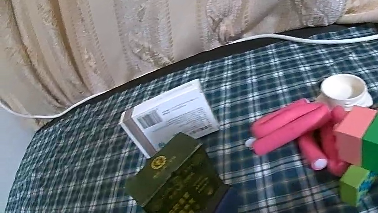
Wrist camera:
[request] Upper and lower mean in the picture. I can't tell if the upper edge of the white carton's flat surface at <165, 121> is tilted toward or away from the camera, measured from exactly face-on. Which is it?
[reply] toward
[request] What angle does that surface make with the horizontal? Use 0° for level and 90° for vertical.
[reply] 90°
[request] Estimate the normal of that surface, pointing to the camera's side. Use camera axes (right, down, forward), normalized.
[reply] x=0.01, y=0.57, z=-0.82
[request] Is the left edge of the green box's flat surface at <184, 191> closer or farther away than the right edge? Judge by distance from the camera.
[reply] closer
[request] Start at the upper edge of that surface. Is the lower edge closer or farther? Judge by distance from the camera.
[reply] farther
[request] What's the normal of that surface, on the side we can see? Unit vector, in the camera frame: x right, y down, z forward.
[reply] x=0.58, y=0.21, z=-0.79
